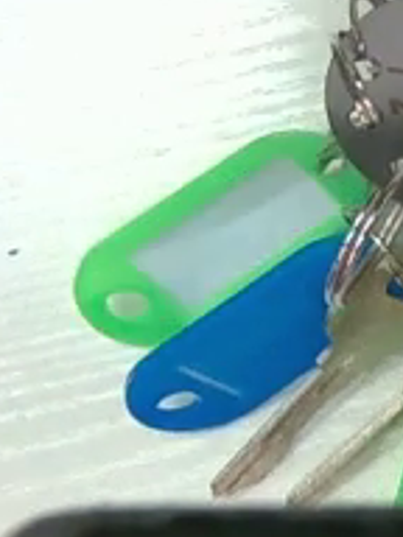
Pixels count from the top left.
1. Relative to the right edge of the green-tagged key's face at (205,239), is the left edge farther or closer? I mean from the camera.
Farther
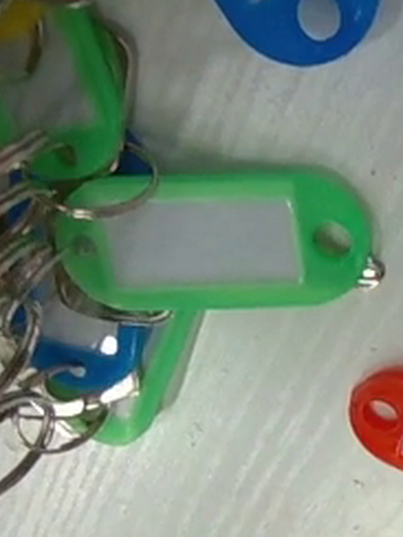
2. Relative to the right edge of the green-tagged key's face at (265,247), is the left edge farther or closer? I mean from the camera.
Farther
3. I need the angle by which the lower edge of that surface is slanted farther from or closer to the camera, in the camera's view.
Farther by 22 degrees
